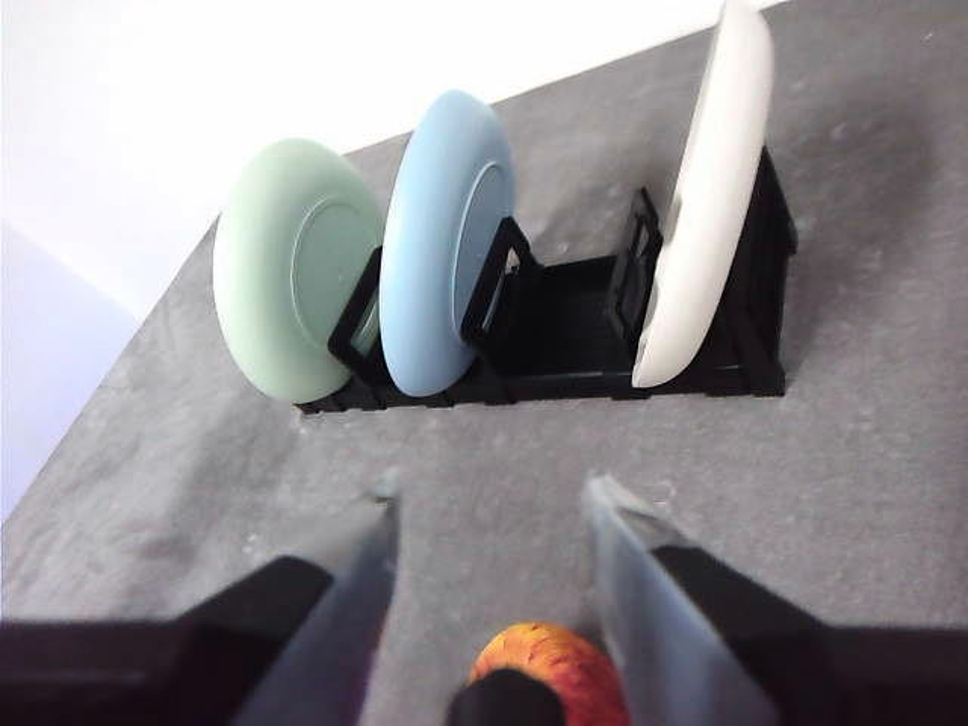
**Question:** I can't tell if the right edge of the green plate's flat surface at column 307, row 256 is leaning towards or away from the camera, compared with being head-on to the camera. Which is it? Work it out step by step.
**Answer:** Normal (right, down, forward): x=0.90, y=0.05, z=-0.43
Result: away from the camera

